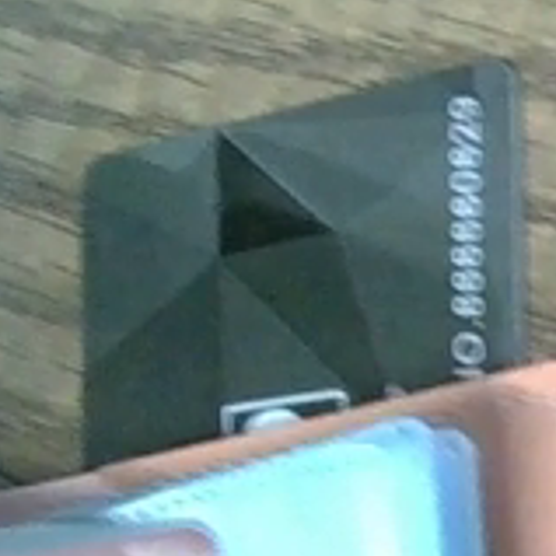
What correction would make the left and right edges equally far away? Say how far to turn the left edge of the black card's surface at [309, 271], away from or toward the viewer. turn it 46 degrees toward the viewer
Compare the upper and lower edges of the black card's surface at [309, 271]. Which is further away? the upper edge
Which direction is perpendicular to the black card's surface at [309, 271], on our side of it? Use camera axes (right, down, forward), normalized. (-0.71, -0.22, -0.67)
